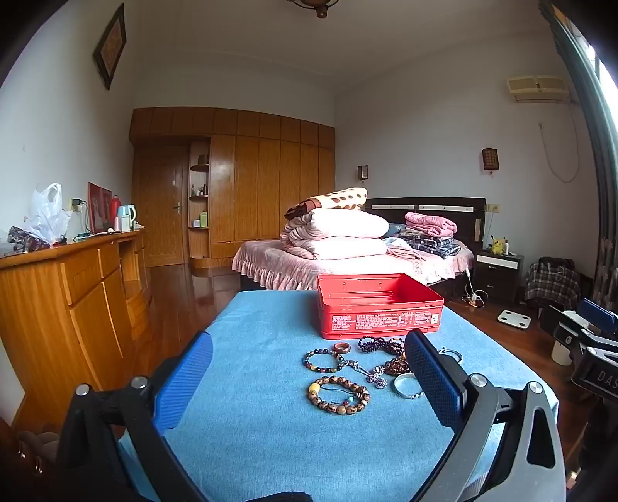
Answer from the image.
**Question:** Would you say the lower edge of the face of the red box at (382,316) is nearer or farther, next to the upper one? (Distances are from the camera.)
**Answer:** farther

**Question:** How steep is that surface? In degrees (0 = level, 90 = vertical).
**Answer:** 89 degrees

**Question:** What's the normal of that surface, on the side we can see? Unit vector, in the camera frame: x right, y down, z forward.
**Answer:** [0.01, 0.13, -0.99]

